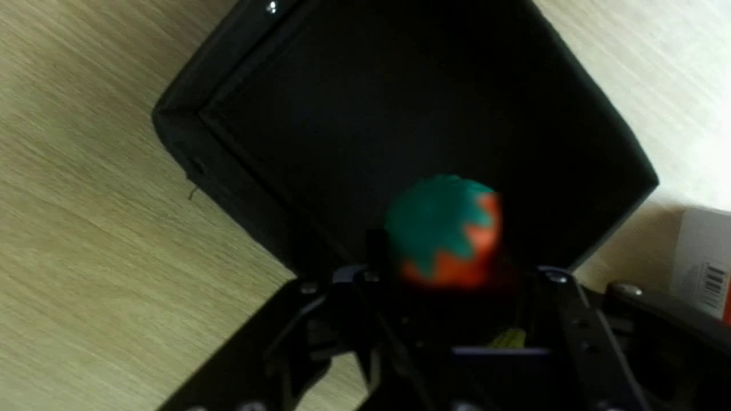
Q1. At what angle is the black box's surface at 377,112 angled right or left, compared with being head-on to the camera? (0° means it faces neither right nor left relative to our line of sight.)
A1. 6 degrees right

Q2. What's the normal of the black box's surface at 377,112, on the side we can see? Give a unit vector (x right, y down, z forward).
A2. [0.07, 0.21, -0.97]

